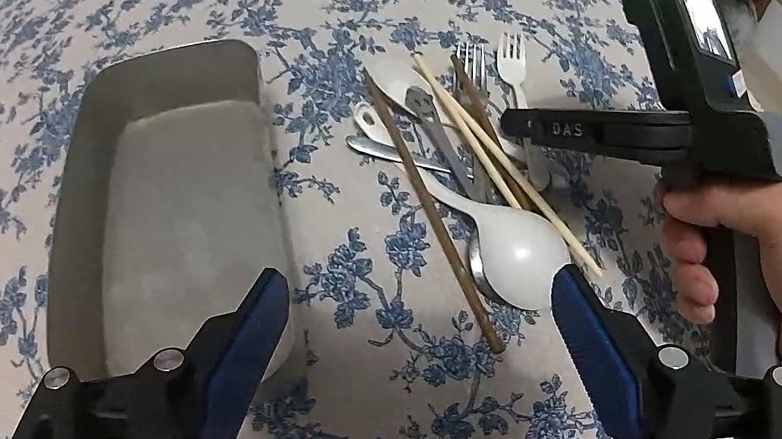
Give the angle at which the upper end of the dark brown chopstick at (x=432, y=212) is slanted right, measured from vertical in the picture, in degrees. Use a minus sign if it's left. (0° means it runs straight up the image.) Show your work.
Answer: Ends: upper (x=364, y=70); lower (x=500, y=353)
Result: -26
